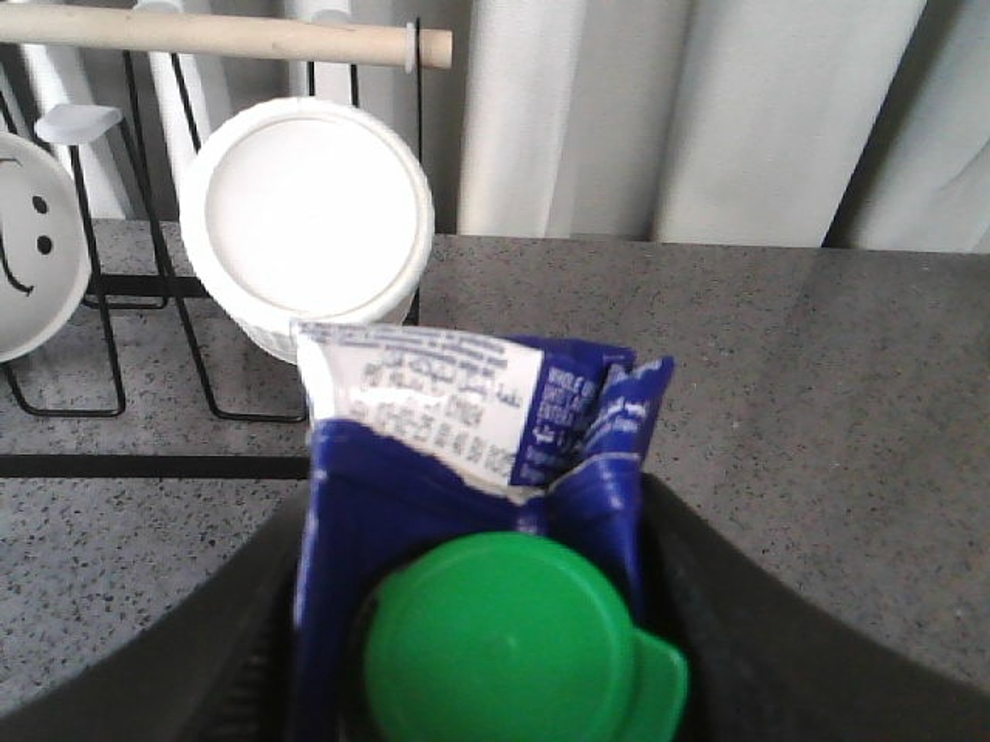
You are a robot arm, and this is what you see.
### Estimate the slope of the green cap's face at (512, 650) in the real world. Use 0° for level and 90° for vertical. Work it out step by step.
Normal (right, down, forward): x=-0.02, y=-0.32, z=-0.95
Up: x=0.06, y=-0.73, z=-0.68
Result: 29°

